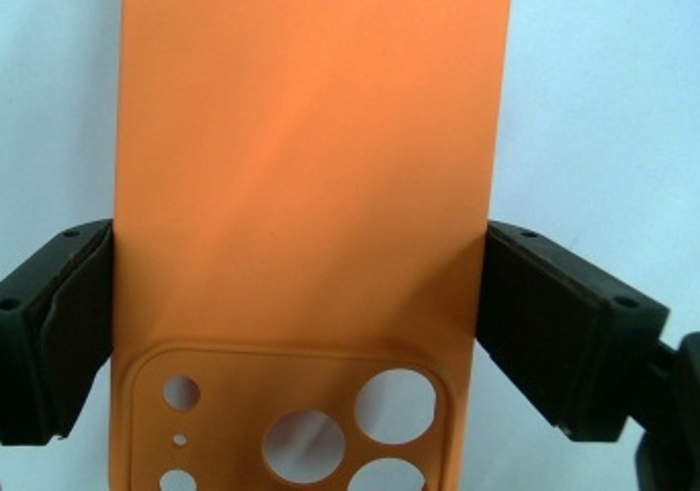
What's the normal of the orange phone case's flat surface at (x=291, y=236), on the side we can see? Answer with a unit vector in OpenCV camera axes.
x=0.20, y=0.08, z=-0.98
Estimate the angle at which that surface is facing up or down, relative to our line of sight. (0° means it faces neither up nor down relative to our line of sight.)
down by 3°
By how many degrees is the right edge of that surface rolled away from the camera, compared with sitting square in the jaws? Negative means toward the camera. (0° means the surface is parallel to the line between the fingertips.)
1
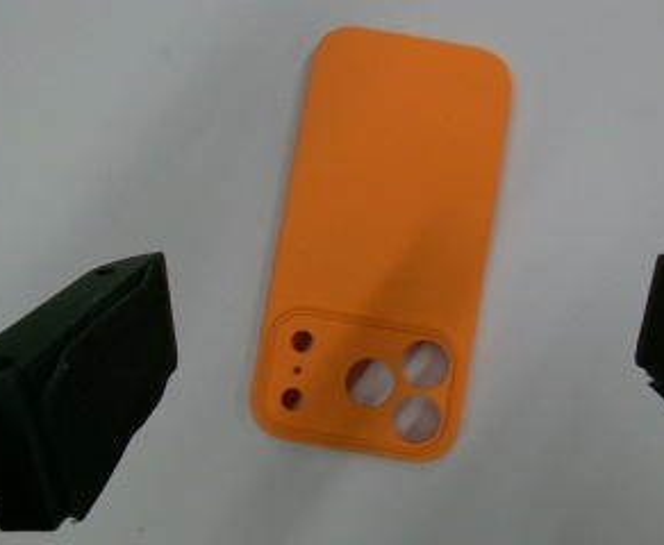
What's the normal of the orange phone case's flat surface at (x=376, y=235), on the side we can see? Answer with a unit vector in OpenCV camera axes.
x=-0.06, y=-0.07, z=-1.00
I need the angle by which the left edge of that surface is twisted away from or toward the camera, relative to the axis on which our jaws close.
toward by 1°
